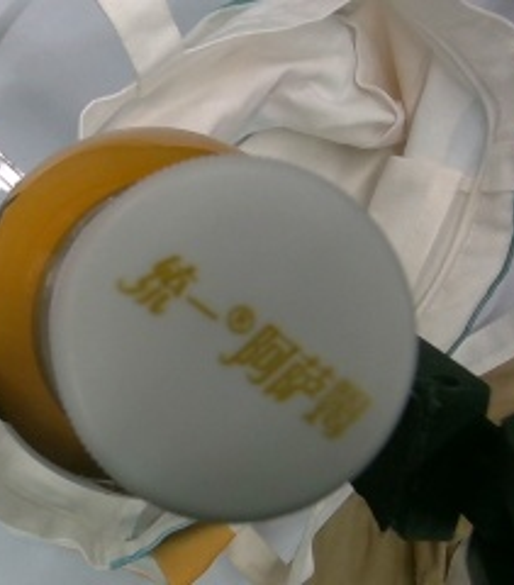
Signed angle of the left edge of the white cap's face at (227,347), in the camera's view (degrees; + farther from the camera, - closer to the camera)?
-18
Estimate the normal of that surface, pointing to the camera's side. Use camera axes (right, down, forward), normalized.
(0.35, 0.00, -0.94)
